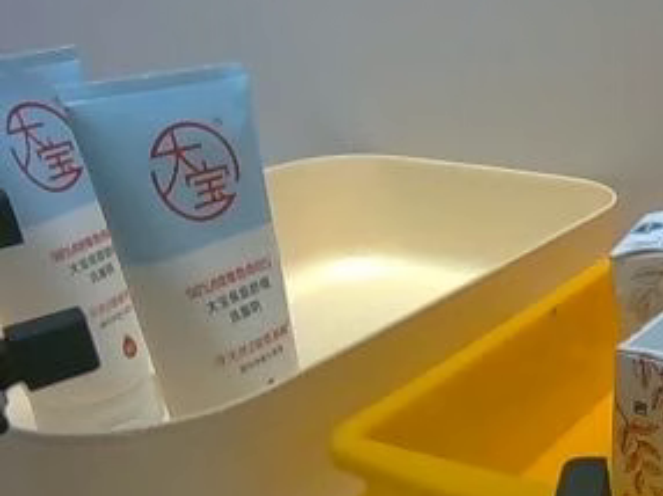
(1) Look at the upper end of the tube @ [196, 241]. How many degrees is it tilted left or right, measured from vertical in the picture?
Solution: left by 14 degrees
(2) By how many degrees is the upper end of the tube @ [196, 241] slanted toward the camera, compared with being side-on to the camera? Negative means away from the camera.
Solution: 21
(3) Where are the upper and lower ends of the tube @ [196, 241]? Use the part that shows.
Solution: [154, 70] and [236, 403]
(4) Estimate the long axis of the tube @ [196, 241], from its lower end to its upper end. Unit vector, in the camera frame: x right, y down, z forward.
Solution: (-0.14, -0.92, -0.37)
